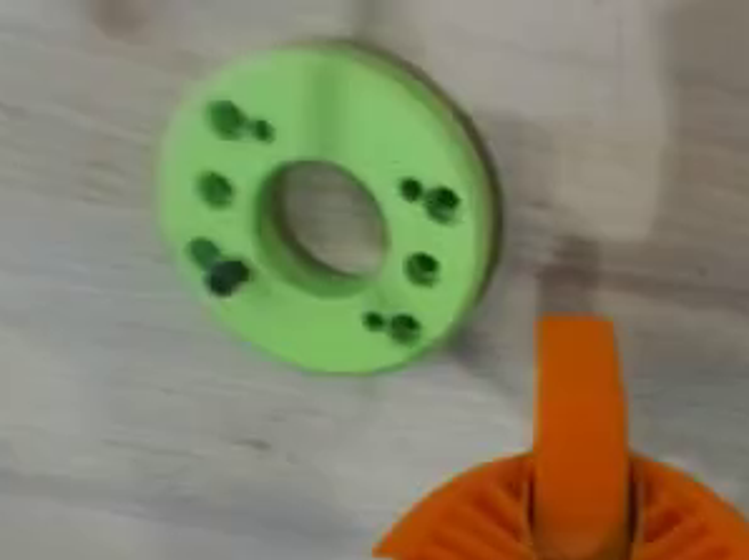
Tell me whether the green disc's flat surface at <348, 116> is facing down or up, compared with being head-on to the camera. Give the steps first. Normal (right, down, forward): x=-0.25, y=0.37, z=-0.90
Result: Down.
